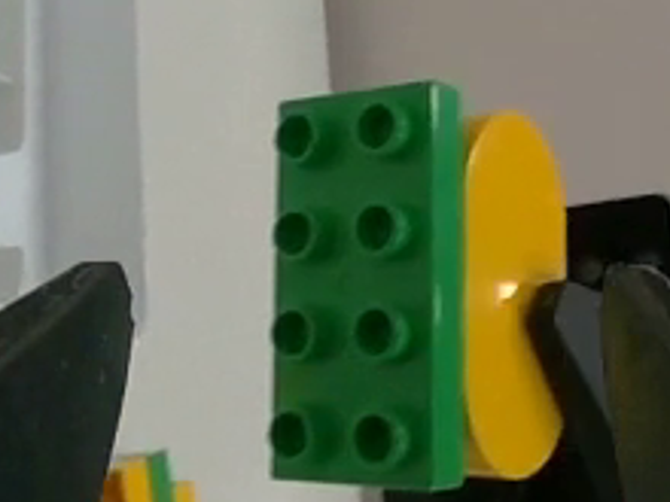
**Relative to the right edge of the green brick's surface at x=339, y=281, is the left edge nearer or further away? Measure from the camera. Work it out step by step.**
Normal (right, down, forward): x=-0.49, y=-0.09, z=-0.87
Result: Further away

